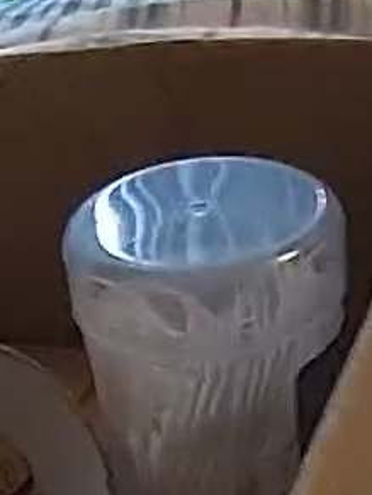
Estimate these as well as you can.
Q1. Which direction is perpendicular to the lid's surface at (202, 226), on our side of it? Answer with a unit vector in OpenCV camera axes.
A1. (-0.15, -0.83, -0.54)

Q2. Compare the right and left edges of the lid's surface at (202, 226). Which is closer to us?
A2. Right.

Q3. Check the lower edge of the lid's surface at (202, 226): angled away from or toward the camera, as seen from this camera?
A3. Toward.

